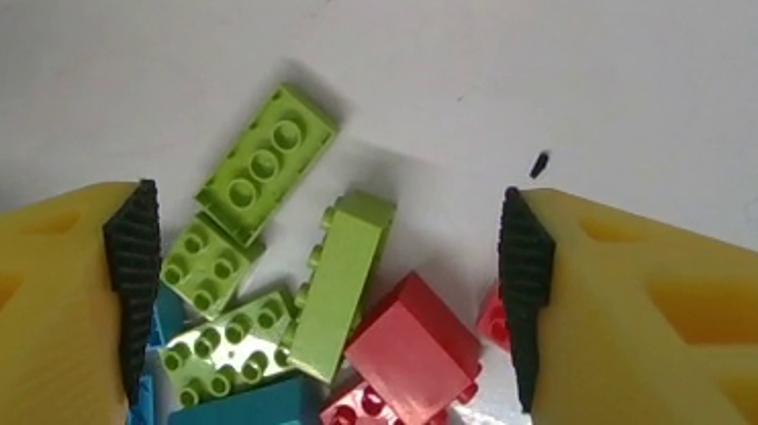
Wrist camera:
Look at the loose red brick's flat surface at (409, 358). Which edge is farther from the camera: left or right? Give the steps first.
Normal (right, down, forward): [-0.23, 0.28, -0.93]
Result: the left edge
